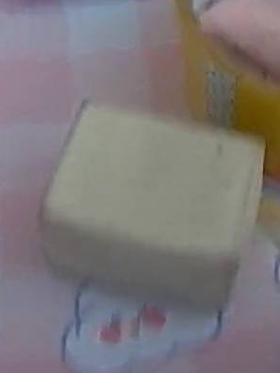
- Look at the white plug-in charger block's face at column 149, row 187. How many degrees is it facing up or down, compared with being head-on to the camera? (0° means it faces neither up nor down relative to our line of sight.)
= Up by 31 degrees.
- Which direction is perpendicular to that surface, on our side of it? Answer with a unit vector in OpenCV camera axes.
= x=0.00, y=-0.51, z=-0.86
